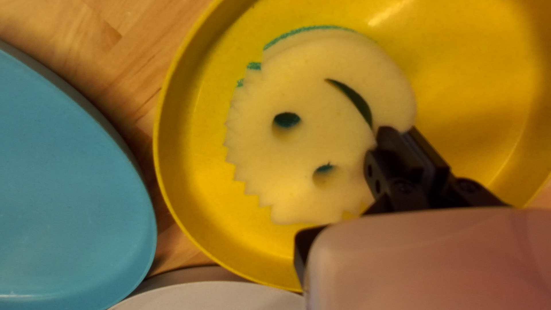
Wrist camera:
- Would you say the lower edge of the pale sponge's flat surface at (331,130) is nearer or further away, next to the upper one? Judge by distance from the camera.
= Further away.
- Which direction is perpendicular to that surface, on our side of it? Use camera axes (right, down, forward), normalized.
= x=0.01, y=0.47, z=-0.88
